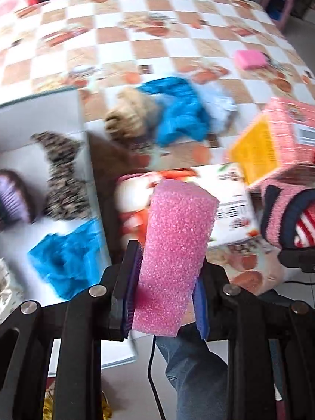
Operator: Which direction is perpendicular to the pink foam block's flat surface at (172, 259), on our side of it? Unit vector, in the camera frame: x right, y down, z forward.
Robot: [-0.02, 0.25, -0.97]
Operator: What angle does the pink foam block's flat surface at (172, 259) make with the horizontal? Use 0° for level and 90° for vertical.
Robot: 27°
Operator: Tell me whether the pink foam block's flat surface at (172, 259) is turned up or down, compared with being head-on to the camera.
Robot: Down
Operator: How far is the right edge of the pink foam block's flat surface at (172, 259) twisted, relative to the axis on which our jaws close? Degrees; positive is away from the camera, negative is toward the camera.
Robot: 0
